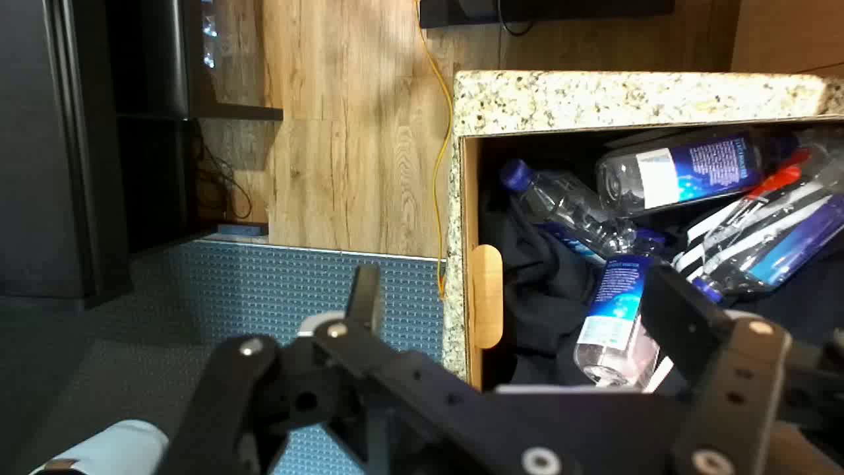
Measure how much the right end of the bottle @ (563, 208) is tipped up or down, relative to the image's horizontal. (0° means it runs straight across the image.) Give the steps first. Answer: Ends: right (627, 251); left (503, 167)
Result: 34 deg down
